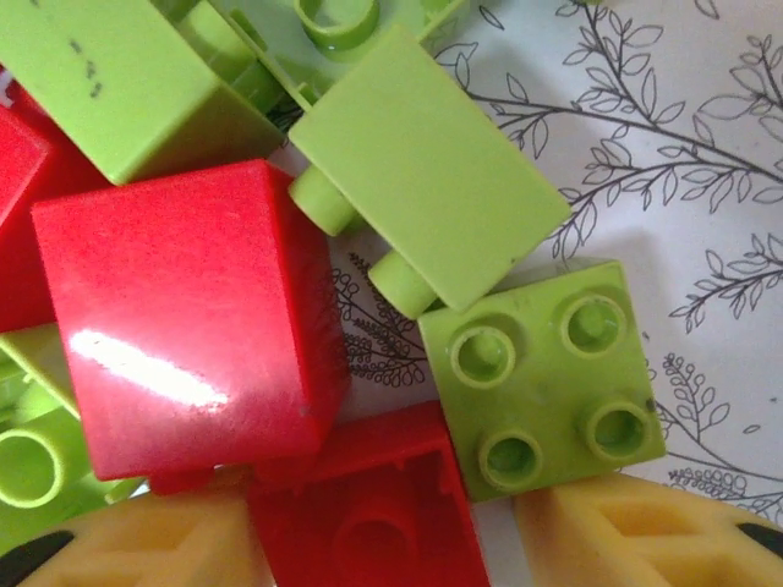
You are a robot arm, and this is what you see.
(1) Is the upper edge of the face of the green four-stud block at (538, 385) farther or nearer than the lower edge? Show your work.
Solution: Normal (right, down, forward): [-0.07, 0.15, -0.99]
Result: Nearer
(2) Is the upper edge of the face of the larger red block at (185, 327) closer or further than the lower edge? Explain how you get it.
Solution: Normal (right, down, forward): [-0.04, 0.10, -0.99]
Result: Closer
